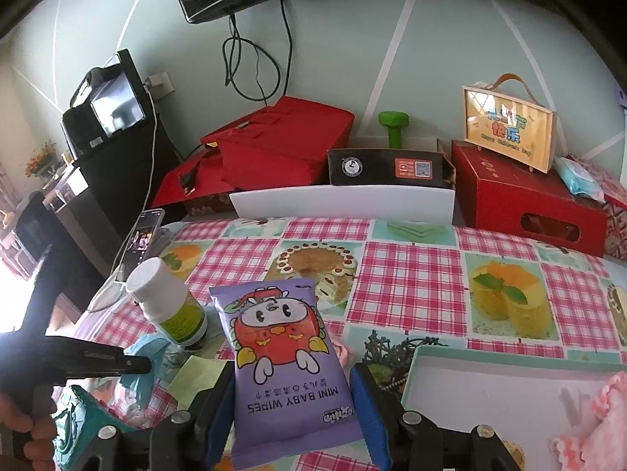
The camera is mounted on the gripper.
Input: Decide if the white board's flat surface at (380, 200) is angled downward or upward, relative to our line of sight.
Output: down
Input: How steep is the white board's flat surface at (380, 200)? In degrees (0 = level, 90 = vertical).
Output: 75°
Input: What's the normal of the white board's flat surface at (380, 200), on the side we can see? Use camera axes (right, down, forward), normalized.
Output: (-0.34, 0.38, -0.86)
